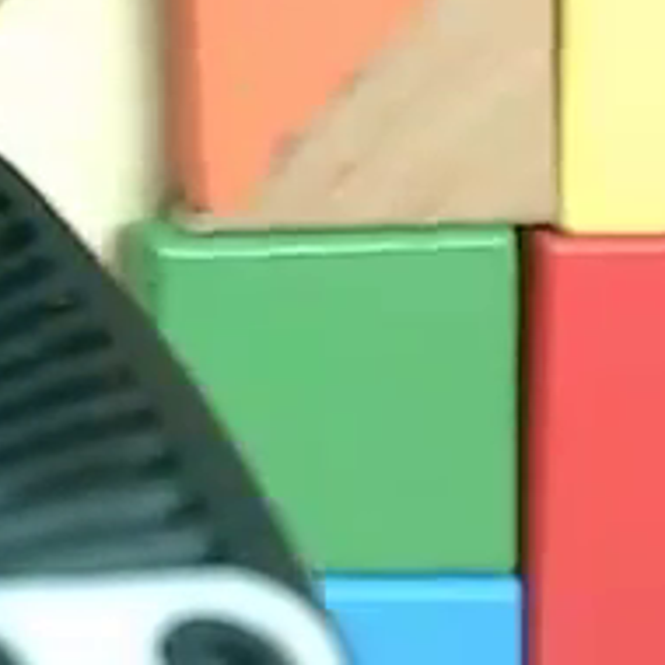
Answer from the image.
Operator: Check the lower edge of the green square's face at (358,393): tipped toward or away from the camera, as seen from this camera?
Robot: Away
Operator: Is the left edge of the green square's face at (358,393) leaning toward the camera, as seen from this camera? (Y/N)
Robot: Y
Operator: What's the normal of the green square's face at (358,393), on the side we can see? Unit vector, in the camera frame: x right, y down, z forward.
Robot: (0.28, 0.37, -0.89)
